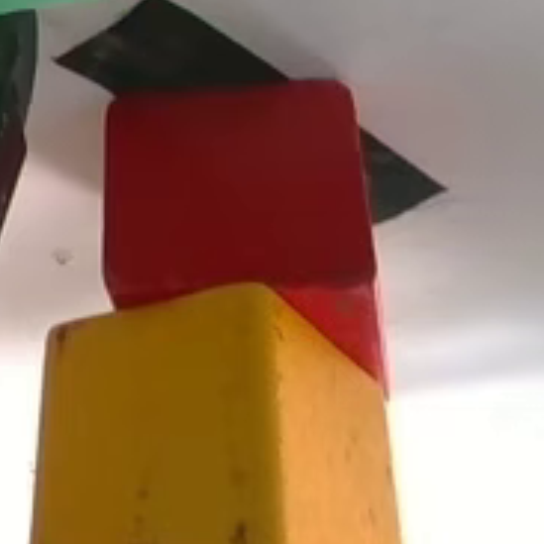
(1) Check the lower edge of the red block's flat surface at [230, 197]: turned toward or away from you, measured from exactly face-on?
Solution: Toward
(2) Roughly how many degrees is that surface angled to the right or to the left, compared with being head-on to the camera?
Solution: Left by 9°
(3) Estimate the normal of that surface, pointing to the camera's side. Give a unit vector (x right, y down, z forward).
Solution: [-0.10, -0.54, -0.84]
